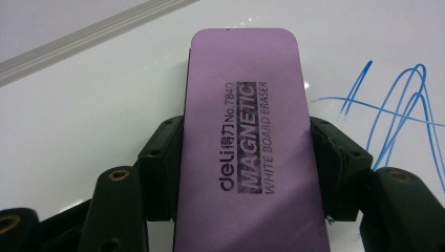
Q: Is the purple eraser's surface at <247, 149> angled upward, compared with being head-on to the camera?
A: yes
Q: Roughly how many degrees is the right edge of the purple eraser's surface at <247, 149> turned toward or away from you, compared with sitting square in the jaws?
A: 0 degrees
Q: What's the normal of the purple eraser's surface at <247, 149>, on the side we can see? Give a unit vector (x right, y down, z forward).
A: [-0.01, -0.37, -0.93]
